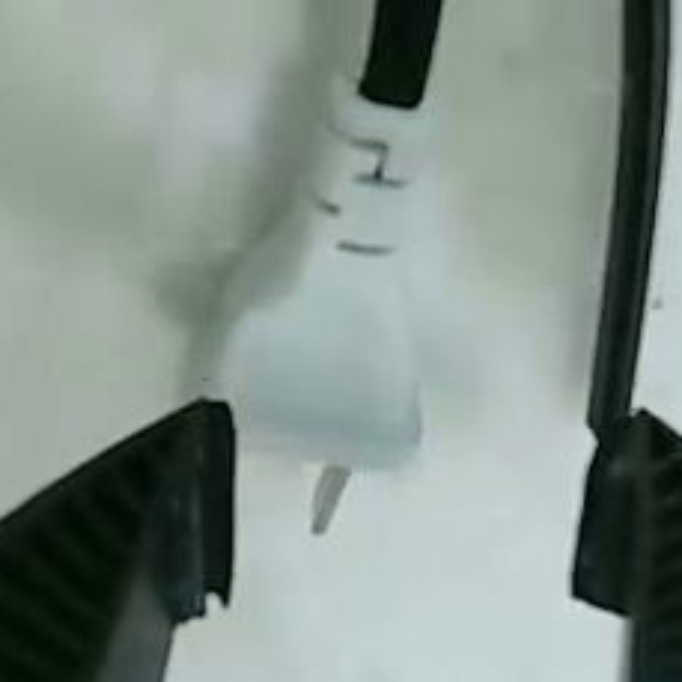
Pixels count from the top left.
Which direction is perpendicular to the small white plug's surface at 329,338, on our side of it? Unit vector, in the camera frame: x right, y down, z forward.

x=0.03, y=0.57, z=-0.82

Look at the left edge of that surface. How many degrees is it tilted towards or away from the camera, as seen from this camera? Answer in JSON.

{"direction": "towards", "degrees": 1}

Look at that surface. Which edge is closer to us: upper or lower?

Upper.

